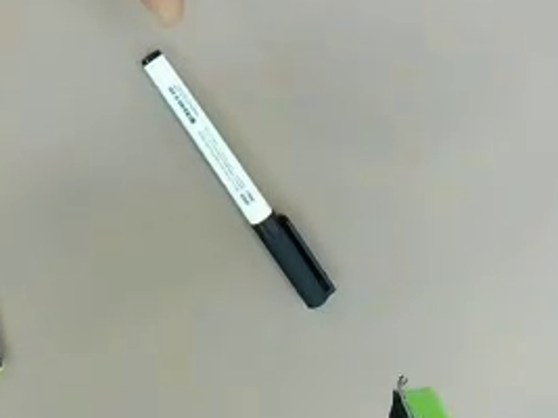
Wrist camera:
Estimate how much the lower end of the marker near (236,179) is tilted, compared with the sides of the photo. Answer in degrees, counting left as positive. -36
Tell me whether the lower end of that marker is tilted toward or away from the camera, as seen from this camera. away
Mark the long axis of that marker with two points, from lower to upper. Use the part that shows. (324,303) and (146,56)
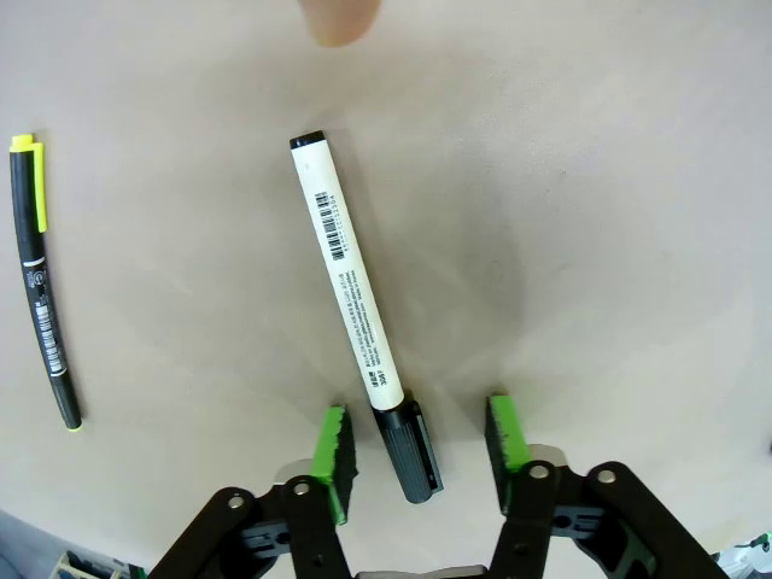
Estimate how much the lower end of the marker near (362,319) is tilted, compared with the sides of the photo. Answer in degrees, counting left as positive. -19
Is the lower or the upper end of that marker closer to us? upper
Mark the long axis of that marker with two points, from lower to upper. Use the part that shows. (425,500) and (302,136)
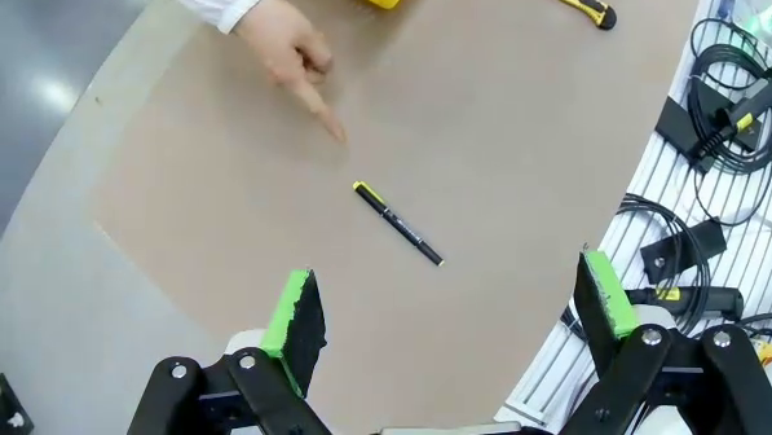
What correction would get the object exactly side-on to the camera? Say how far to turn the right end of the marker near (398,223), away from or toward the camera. turn it away from the camera by 7 deg
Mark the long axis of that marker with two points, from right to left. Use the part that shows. (441,264) and (355,182)
